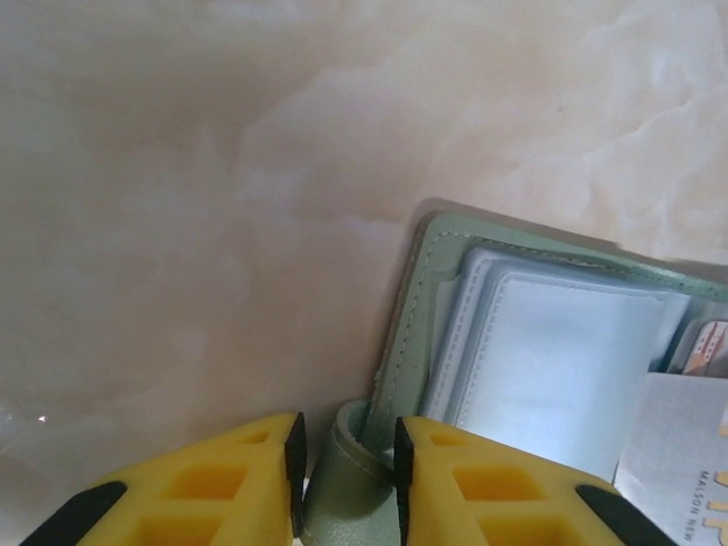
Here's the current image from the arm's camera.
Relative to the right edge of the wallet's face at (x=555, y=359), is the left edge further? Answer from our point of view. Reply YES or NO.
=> NO
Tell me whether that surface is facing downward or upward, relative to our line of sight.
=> Downward
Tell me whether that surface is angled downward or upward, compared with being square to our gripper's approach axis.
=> Upward
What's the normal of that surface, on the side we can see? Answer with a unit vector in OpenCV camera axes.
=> x=0.36, y=0.22, z=-0.91
